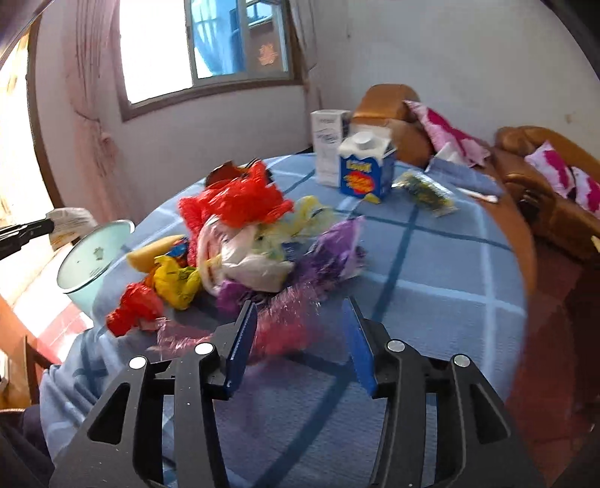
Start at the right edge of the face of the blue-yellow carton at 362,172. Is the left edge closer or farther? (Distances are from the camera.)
farther
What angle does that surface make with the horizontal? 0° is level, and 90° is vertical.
89°
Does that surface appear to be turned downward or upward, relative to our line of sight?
downward
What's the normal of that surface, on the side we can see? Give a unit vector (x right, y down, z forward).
(-0.61, 0.50, -0.61)
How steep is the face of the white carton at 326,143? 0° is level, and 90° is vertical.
88°
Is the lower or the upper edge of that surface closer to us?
the upper edge
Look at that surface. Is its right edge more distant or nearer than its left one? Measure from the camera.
nearer
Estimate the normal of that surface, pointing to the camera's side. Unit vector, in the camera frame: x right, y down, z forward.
(-0.59, 0.52, -0.62)
